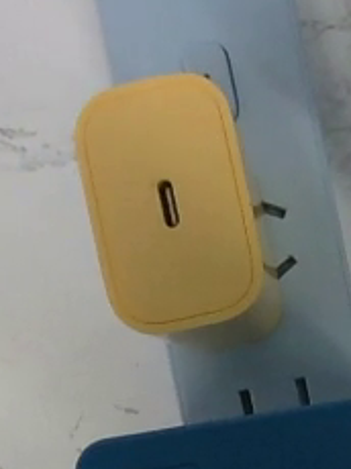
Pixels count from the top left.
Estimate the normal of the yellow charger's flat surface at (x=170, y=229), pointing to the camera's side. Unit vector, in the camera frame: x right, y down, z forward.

[-0.26, -0.18, -0.95]

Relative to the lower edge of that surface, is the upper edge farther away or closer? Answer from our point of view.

farther away

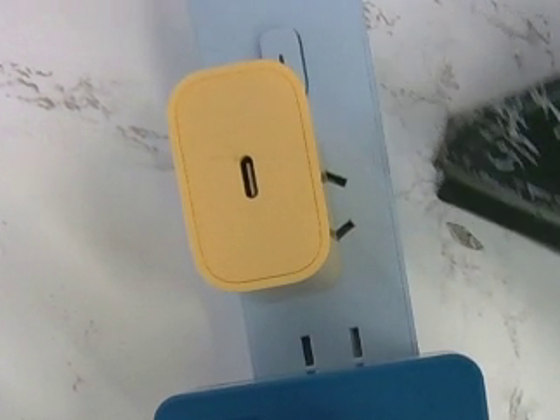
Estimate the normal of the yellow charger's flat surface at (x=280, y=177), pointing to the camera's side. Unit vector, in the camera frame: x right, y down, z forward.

[-0.09, -0.19, -0.98]

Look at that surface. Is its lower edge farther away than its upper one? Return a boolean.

false

